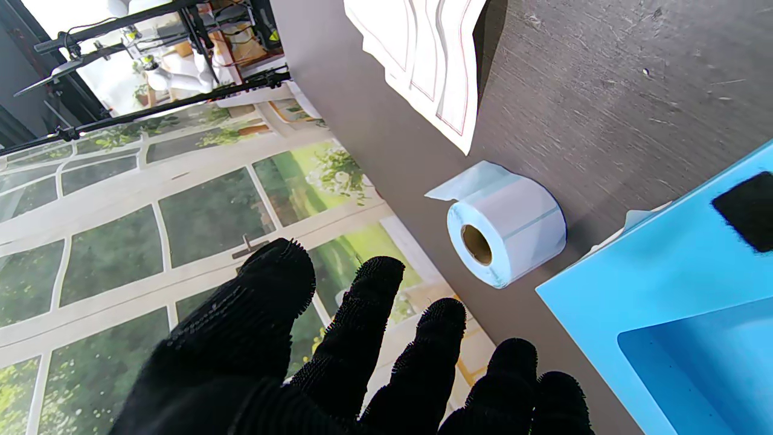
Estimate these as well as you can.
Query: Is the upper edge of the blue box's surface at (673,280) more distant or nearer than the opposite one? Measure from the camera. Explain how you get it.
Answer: Normal (right, down, forward): x=-0.88, y=0.39, z=-0.26
Result: nearer
